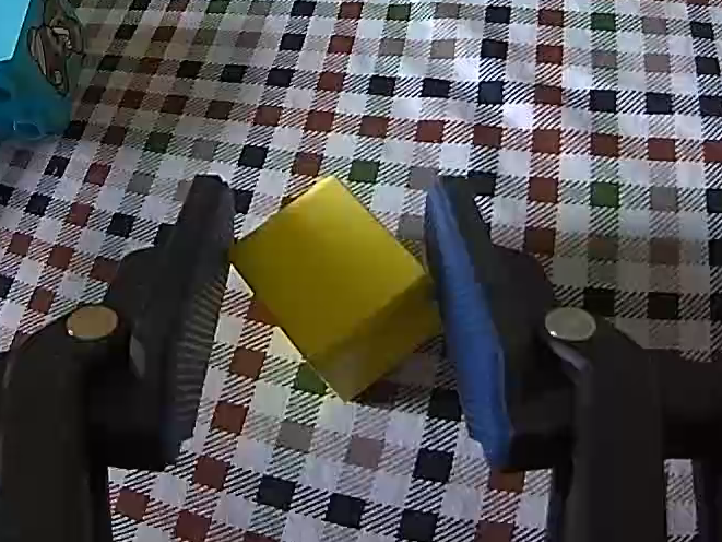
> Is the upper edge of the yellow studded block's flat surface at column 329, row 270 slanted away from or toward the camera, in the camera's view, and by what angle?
23° away from the camera
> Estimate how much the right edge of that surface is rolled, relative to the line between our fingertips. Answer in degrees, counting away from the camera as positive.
-11
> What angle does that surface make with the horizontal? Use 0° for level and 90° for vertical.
1°
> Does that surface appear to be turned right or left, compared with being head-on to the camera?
left
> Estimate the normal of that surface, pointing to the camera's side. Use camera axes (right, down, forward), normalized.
[-0.14, -0.38, -0.91]
